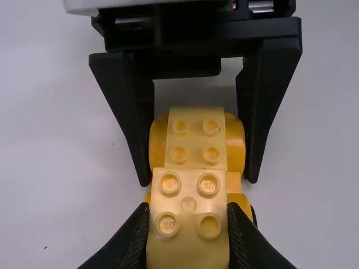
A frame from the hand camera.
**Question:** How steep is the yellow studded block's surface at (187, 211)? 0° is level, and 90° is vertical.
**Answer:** 3°

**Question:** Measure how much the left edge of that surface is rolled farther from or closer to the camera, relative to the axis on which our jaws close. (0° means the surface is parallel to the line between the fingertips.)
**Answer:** Farther from the camera by 1°

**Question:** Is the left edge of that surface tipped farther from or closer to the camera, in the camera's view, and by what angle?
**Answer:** Farther from the camera by 1°

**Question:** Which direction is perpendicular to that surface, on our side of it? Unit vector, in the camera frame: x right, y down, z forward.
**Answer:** [-0.05, -0.43, -0.90]

